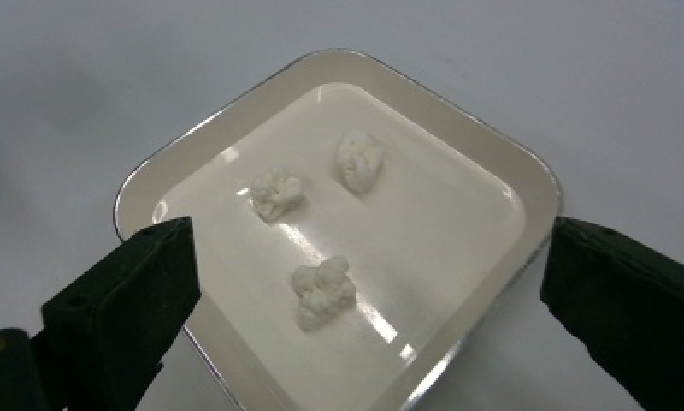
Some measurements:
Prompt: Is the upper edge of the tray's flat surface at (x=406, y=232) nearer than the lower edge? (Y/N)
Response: N

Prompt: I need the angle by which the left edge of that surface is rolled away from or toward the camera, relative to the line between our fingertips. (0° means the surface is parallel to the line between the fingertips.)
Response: 5 degrees away

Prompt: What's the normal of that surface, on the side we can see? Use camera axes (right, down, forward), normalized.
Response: [-0.06, -0.52, -0.85]

